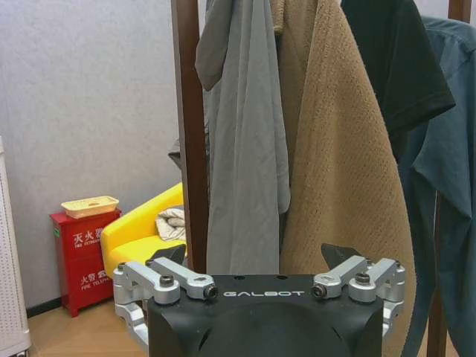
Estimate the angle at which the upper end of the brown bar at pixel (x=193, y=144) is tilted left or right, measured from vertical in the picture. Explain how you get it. Ends: upper (x=184, y=0); lower (x=202, y=272)
Result: 4° left
